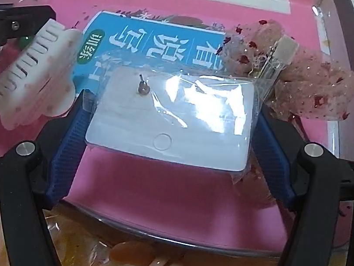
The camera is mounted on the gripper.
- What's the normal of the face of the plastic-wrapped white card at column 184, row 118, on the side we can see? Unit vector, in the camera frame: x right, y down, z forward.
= (-0.15, -0.28, -0.95)
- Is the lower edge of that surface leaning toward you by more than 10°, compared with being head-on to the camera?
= Yep.
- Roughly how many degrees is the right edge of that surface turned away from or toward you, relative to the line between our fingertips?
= Toward by 10°.
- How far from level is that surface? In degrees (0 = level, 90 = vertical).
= 12°.
